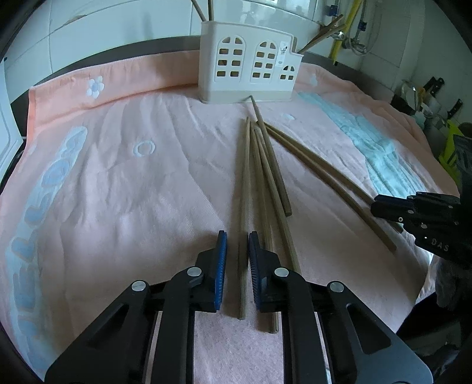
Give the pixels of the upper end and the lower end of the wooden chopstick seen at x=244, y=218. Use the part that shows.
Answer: x=247, y=117 and x=240, y=319
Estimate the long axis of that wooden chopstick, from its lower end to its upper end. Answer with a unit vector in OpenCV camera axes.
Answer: (0.06, -0.77, 0.64)
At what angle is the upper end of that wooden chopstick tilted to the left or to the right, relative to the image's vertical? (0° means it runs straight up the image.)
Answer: Right by 2°.
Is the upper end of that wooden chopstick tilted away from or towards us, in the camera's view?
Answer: Away.
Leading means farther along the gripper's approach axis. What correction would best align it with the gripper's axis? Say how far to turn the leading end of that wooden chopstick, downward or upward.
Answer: Turn it down by 35°.
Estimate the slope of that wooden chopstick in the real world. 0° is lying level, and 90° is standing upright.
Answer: 1°.
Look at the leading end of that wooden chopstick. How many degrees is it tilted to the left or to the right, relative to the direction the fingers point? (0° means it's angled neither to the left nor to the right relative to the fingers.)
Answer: Right by 4°.
